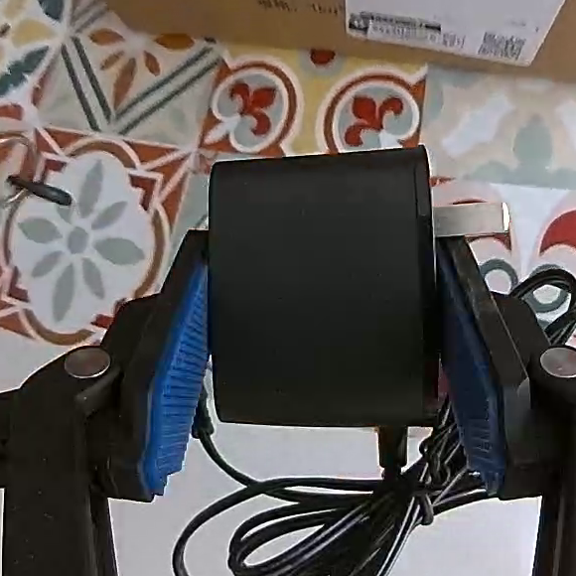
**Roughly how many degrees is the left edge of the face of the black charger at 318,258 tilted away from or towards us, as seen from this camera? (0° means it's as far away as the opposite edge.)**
5 degrees away from us

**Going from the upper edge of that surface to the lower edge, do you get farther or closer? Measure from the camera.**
closer

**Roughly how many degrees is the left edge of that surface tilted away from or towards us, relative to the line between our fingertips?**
5 degrees away from us

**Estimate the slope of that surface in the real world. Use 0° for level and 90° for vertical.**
5 degrees

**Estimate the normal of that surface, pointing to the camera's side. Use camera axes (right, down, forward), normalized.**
x=-0.13, y=-0.15, z=-0.98

